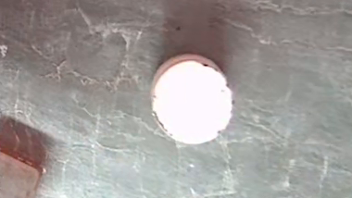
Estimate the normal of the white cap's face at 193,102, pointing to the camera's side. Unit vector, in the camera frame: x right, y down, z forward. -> [-0.01, 0.07, -1.00]
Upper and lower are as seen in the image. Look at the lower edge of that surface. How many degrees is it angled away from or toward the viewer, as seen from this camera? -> Away by 4 deg
